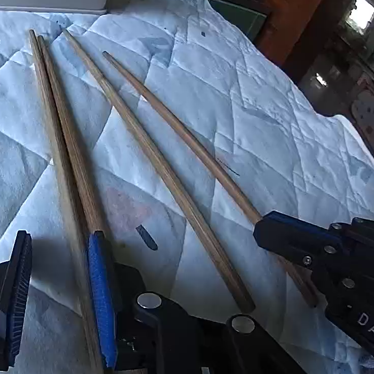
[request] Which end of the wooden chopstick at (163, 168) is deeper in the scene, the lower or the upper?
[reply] upper
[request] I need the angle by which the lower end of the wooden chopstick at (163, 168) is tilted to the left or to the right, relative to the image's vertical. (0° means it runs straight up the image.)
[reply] 33° right
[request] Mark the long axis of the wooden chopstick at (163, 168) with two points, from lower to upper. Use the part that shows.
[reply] (249, 313) and (63, 31)
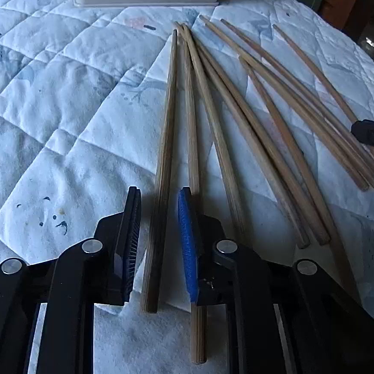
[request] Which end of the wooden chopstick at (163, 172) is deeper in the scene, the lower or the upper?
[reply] upper
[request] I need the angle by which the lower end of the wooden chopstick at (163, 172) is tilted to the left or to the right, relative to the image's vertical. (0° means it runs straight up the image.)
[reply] 5° left
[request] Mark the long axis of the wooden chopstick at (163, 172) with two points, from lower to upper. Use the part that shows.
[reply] (149, 312) and (176, 30)
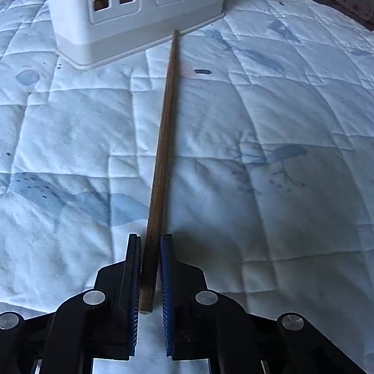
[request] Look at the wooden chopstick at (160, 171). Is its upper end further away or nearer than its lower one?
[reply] further away
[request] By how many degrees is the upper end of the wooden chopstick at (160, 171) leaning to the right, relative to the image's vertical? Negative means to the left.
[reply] 7
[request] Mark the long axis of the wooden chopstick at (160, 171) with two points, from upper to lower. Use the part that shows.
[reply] (176, 30) and (143, 312)
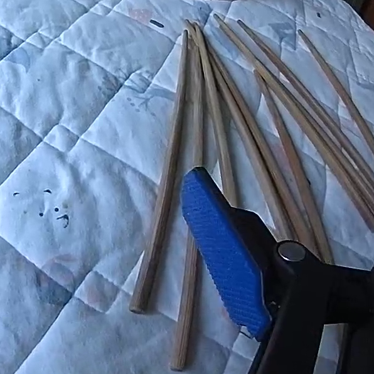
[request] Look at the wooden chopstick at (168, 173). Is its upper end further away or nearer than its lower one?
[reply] further away
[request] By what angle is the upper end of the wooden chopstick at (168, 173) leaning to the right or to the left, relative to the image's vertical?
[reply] 10° right
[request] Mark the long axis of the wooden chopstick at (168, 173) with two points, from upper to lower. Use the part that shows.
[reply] (186, 30) and (139, 313)
